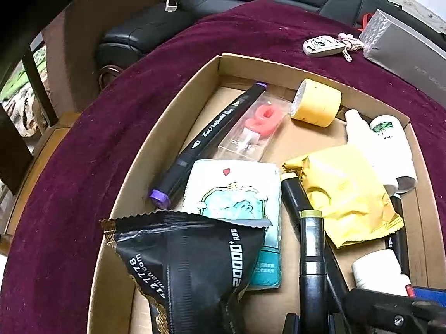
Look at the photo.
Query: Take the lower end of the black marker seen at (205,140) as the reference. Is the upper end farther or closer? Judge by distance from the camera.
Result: Farther.
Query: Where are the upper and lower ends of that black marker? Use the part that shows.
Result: (264,83) and (154,205)
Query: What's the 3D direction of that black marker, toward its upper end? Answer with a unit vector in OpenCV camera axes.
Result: (0.48, -0.68, 0.56)
